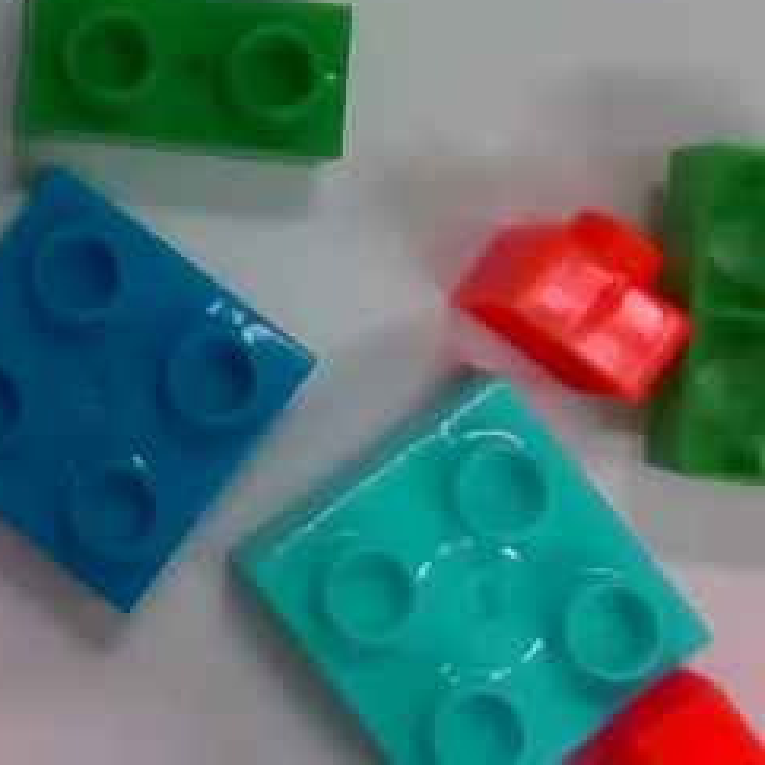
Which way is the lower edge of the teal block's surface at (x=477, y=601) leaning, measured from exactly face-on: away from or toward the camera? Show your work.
Normal (right, down, forward): [0.23, 0.08, -0.97]
Result: away from the camera
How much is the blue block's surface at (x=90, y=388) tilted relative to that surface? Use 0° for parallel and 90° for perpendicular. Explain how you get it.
Normal (right, down, forward): [0.23, 0.08, -0.97]
Other normal: [0.23, 0.08, -0.97]
Result: 0 degrees
